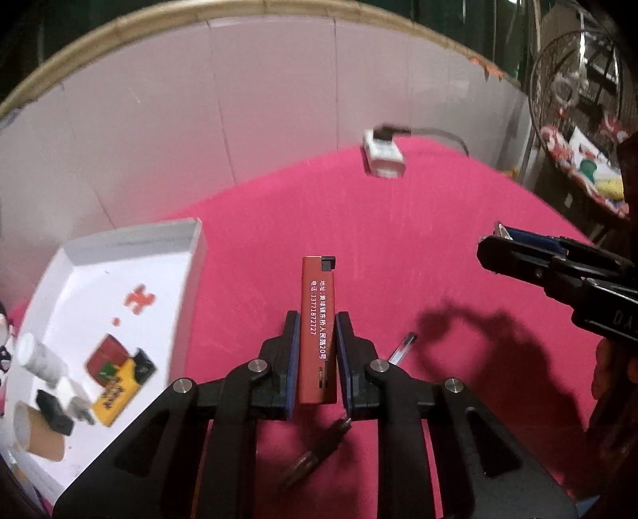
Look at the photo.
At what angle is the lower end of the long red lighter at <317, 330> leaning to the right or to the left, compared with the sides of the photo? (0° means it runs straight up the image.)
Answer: 1° to the left.
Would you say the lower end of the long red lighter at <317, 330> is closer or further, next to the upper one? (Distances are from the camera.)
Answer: Closer.
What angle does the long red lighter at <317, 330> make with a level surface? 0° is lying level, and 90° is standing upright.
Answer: 10°.
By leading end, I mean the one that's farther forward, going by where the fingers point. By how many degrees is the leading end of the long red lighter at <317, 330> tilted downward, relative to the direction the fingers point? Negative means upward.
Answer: -43
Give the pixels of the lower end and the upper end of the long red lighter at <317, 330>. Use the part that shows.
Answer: <316, 404> and <318, 256>
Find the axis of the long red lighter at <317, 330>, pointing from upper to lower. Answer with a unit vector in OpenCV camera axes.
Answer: (-0.01, 0.84, -0.54)
